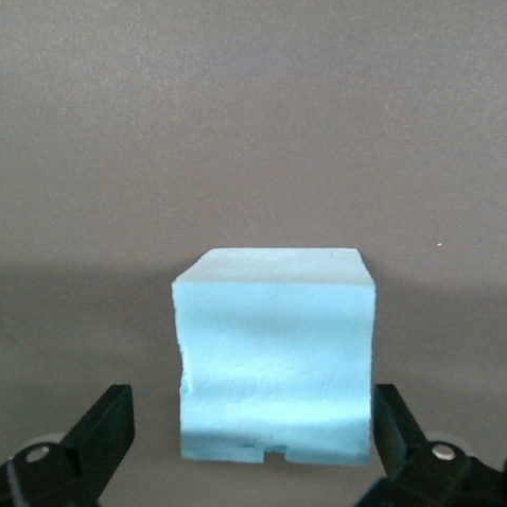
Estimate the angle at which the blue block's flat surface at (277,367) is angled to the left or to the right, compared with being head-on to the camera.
3 degrees to the left
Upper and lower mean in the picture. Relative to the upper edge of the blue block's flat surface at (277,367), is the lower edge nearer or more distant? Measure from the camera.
More distant
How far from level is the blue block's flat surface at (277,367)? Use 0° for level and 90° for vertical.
2 degrees
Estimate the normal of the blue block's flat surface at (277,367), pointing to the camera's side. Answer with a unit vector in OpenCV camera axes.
[-0.10, 0.14, -0.98]
